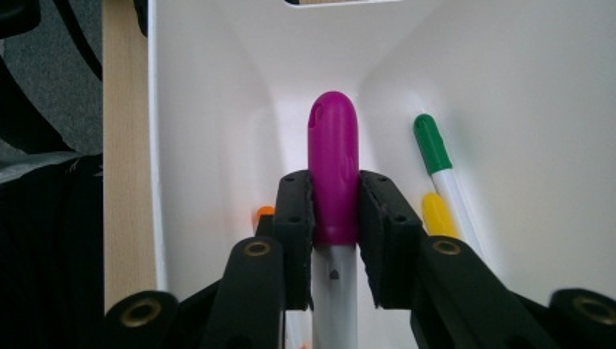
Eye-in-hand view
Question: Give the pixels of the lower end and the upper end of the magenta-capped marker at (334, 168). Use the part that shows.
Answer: (335, 245) and (332, 92)

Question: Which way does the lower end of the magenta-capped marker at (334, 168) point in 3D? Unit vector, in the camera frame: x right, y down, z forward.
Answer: (-0.01, 0.96, -0.29)

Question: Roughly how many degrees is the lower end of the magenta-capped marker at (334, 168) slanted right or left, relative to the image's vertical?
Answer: 1° right.

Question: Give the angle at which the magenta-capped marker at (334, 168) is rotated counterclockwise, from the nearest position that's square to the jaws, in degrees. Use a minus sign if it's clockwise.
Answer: 0

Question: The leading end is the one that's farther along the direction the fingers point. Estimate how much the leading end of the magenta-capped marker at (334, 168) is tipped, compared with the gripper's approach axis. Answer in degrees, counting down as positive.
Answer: -55

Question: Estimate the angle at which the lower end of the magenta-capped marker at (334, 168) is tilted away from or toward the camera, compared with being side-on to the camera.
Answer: 19° toward the camera.

